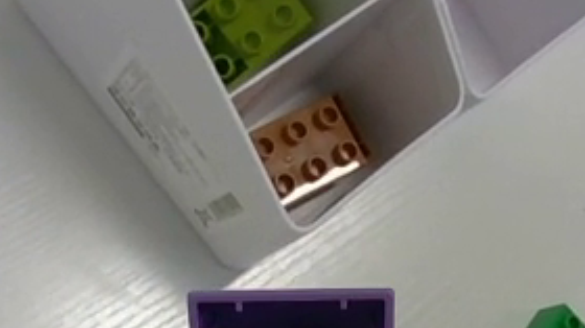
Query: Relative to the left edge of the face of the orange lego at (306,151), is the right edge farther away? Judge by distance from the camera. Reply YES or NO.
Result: YES
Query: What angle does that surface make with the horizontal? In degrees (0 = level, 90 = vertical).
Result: 5°
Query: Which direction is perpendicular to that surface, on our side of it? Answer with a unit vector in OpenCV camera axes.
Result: x=0.42, y=-0.27, z=-0.87
